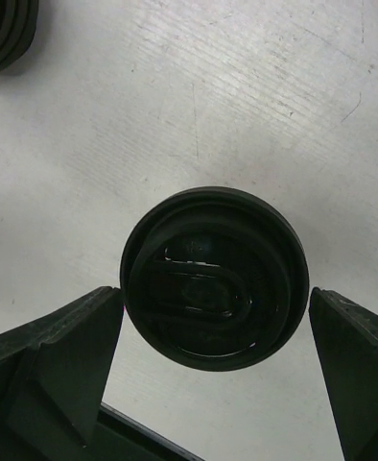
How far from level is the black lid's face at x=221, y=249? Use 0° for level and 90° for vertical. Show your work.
Normal (right, down, forward): (-0.16, 0.27, -0.95)
Up: (-0.19, 0.25, -0.95)
Result: 2 degrees
